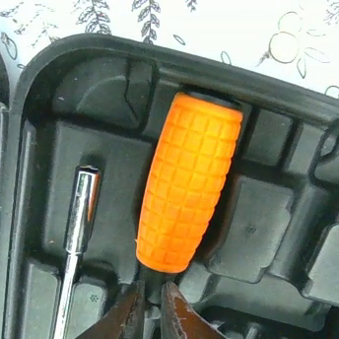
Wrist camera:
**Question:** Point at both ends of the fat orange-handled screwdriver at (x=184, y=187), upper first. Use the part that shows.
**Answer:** (x=208, y=97) and (x=161, y=272)

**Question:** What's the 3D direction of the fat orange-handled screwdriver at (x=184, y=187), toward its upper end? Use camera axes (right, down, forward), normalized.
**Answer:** (0.24, -0.95, -0.20)

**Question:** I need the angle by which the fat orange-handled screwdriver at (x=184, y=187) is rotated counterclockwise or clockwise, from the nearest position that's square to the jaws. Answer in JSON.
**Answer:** {"direction": "clockwise", "degrees": 15}

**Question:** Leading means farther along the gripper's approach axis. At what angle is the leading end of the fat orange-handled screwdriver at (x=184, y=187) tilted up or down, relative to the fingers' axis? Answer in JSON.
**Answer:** {"direction": "up", "degrees": 63}

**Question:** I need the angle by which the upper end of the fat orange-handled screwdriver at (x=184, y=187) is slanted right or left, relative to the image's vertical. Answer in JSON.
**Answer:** {"direction": "right", "degrees": 15}

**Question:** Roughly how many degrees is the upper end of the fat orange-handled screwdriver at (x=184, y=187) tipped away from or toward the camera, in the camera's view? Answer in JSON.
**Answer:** {"direction": "toward", "degrees": 14}

